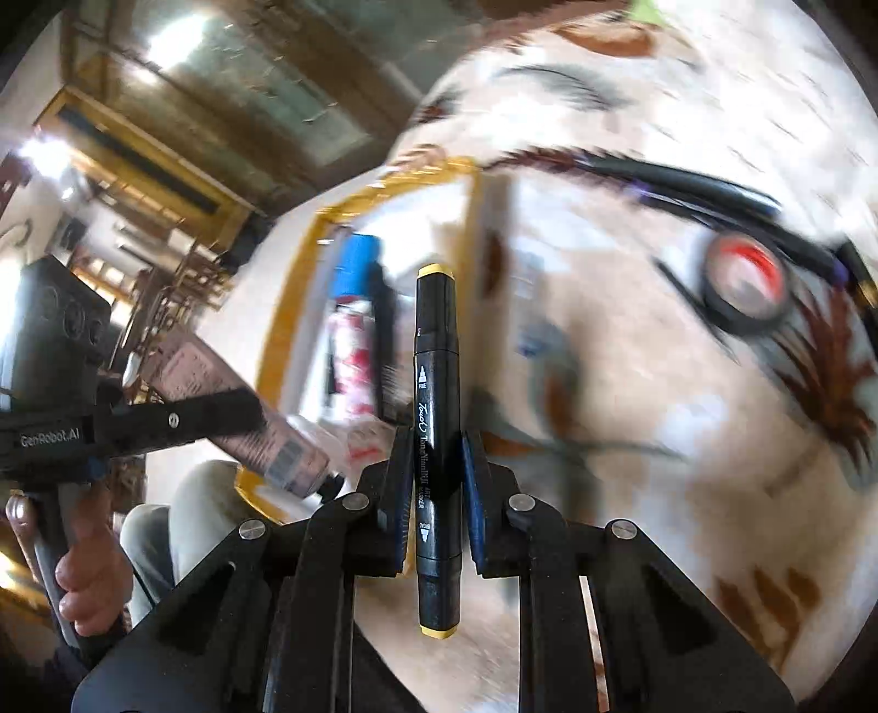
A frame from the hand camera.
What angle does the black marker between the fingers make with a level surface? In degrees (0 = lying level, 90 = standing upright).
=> 6 deg.
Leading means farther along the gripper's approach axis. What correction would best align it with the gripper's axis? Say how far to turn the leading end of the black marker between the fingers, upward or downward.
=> Turn it 59 deg downward.
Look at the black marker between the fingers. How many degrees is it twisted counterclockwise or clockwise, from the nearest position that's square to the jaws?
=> 1 deg counterclockwise.
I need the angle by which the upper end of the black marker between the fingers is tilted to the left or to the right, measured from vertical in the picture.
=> 0 deg.
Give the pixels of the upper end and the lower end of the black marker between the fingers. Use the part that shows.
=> (436, 264) and (439, 638)
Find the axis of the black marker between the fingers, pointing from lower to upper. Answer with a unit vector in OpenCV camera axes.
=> [-0.01, -0.96, 0.28]
